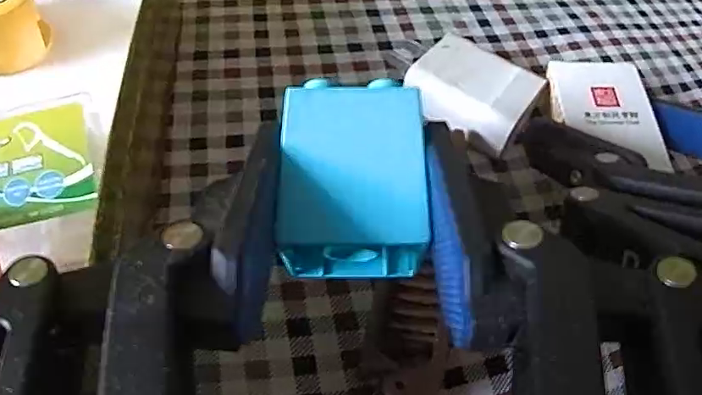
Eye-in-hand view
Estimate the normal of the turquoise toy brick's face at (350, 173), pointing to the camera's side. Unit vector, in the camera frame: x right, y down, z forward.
x=-0.01, y=-0.24, z=-0.97
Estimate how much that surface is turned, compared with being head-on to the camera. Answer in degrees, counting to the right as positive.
0
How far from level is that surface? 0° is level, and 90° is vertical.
18 degrees
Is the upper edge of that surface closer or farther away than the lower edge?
Farther away
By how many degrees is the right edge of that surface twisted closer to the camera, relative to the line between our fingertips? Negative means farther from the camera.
1
